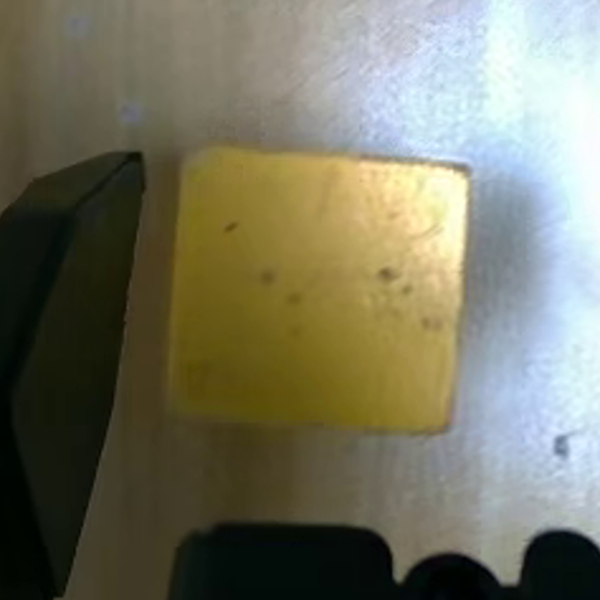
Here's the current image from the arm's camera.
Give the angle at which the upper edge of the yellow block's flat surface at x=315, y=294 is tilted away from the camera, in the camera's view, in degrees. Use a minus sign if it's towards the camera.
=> -5
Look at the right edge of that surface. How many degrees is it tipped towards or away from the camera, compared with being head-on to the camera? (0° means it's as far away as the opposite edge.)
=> towards by 6°
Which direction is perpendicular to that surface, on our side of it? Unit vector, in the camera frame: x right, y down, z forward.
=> x=-0.11, y=0.08, z=-0.99
